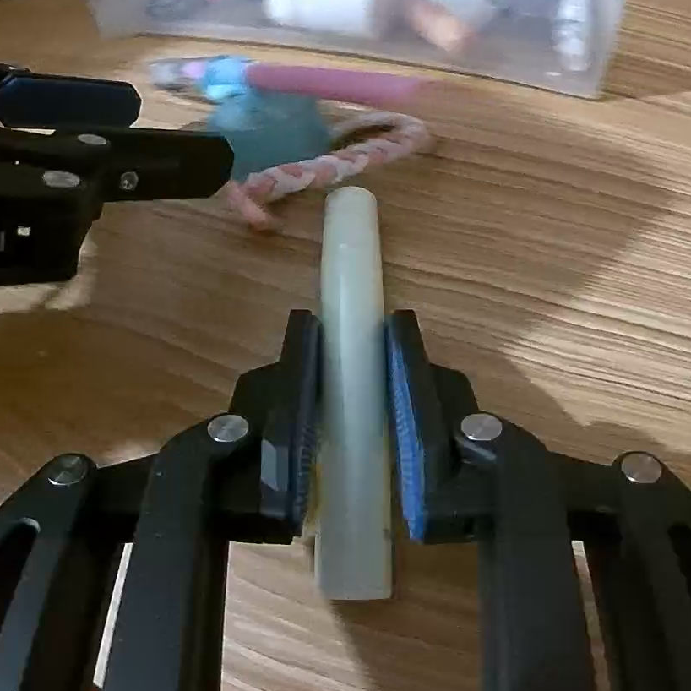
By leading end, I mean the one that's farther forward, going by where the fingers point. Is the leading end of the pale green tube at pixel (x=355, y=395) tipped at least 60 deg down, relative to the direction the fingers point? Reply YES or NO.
NO
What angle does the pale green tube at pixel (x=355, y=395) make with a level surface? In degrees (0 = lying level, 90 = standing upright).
3 deg
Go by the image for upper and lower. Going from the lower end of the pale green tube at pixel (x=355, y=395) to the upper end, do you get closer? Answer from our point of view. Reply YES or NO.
NO
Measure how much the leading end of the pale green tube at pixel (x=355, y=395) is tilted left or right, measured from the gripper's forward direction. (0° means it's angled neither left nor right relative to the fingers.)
right by 1 deg
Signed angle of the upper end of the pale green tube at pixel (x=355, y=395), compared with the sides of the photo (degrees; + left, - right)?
0
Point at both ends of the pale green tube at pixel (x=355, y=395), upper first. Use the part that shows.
(x=355, y=186) and (x=354, y=601)
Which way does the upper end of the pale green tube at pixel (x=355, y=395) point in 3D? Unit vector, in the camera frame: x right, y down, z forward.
x=0.01, y=-0.92, z=0.39
